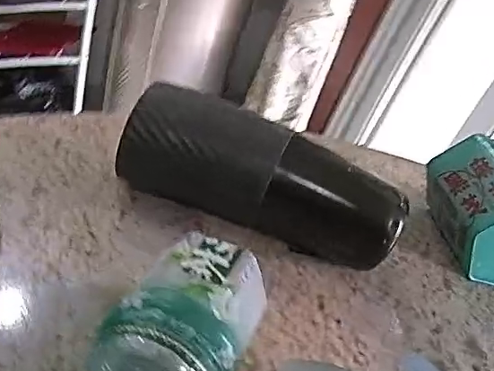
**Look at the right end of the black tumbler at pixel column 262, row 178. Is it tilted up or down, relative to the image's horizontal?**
Down

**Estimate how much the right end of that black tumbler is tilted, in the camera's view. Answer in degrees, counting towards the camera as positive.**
-1

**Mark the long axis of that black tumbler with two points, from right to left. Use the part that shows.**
column 392, row 246 and column 125, row 126

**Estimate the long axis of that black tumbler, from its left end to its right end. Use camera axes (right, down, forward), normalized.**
(0.90, 0.43, 0.00)

